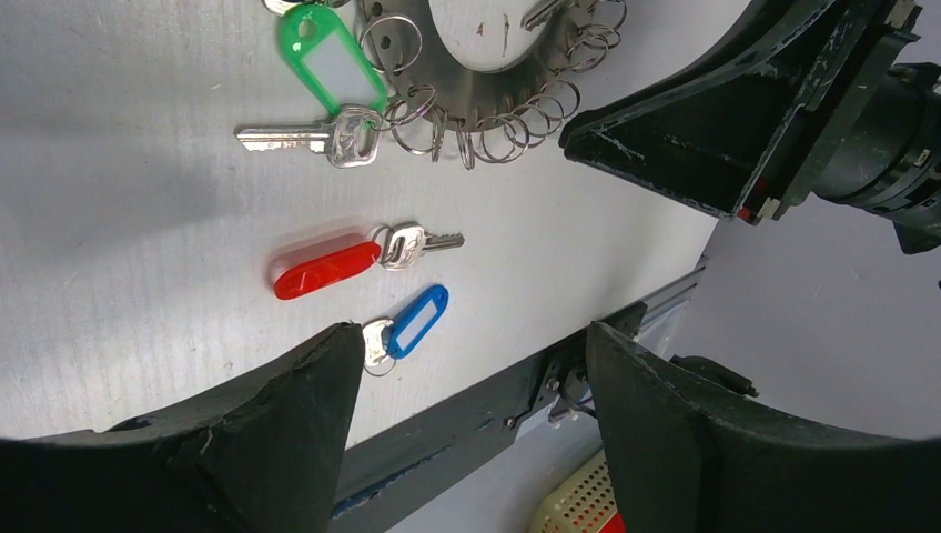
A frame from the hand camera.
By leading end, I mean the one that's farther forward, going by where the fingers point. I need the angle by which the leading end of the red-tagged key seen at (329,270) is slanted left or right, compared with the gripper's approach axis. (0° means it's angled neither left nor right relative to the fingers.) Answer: 49° right.
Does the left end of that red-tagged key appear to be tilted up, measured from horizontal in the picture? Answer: No.
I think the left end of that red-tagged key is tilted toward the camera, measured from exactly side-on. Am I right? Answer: Yes.
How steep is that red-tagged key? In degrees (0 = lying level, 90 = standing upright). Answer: 2°.
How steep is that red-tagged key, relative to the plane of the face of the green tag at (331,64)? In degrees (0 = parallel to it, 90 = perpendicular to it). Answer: 1°.
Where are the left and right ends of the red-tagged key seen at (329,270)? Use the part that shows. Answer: (273,291) and (382,250)
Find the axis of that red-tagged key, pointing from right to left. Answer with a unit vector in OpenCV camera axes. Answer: x=-0.75, y=0.34, z=-0.58
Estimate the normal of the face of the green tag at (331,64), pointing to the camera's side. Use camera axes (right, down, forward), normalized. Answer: x=0.67, y=0.52, z=-0.53
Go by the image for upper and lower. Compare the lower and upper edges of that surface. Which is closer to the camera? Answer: Upper.
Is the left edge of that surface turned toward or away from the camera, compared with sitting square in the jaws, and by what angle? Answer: 43° toward.
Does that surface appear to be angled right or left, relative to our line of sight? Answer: Right.
